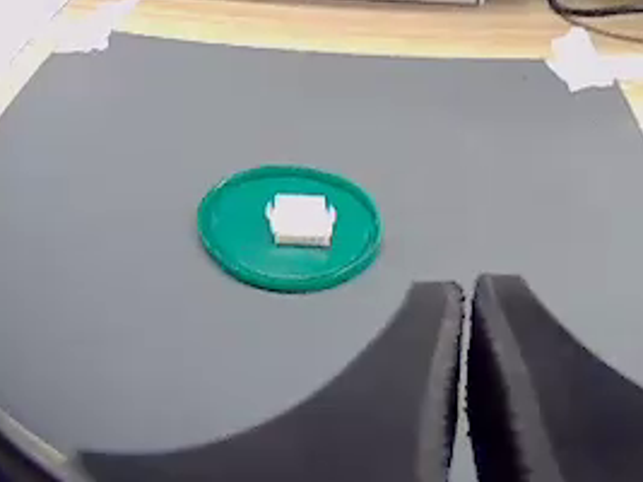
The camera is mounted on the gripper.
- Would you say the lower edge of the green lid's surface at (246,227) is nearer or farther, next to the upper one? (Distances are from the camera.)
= nearer
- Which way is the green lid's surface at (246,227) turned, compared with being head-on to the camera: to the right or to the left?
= to the left
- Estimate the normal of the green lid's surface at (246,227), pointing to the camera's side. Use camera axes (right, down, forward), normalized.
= x=-0.08, y=-0.70, z=-0.71
